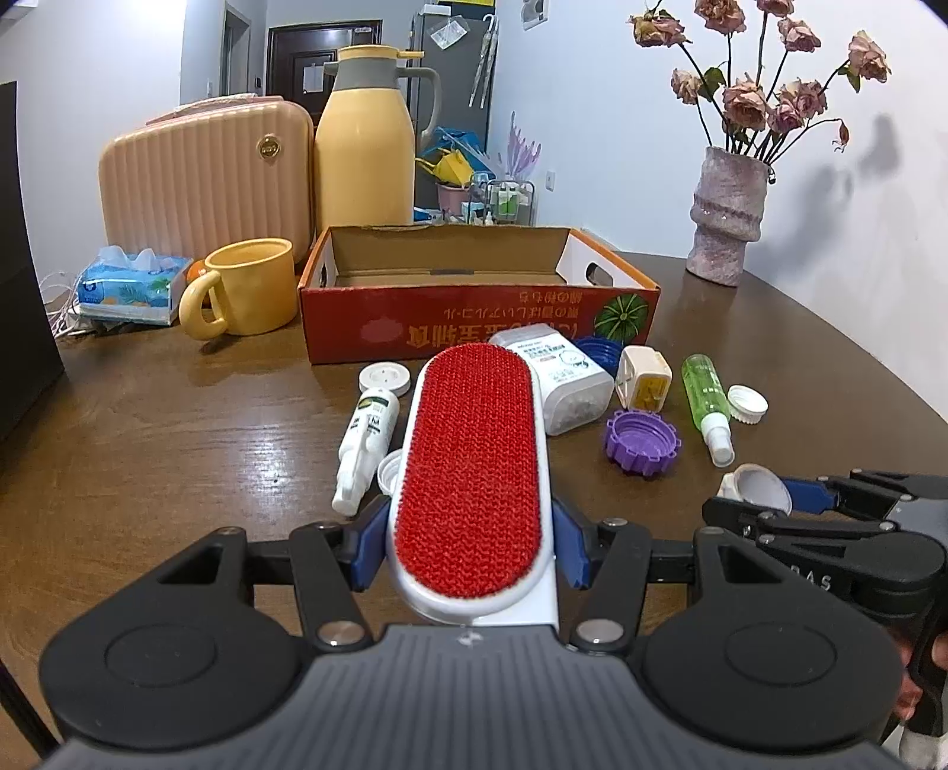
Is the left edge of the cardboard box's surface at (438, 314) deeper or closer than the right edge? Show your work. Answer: Normal (right, down, forward): [0.19, 0.59, -0.78]
Result: closer
